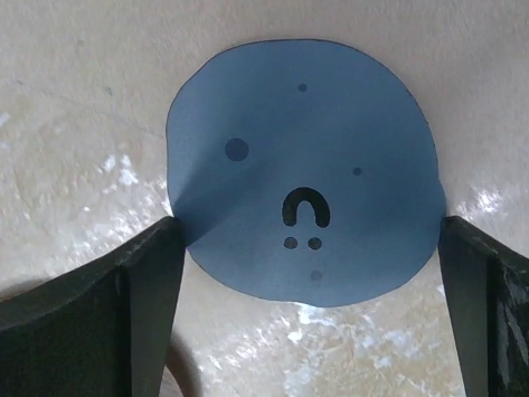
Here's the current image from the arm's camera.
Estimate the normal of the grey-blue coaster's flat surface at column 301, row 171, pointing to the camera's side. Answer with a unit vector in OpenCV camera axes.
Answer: (-0.10, 0.35, -0.93)
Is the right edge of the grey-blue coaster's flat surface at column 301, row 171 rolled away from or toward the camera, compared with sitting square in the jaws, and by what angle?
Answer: 0°
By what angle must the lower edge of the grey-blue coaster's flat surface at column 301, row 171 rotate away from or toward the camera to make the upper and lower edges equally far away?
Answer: turn it toward the camera by 17°
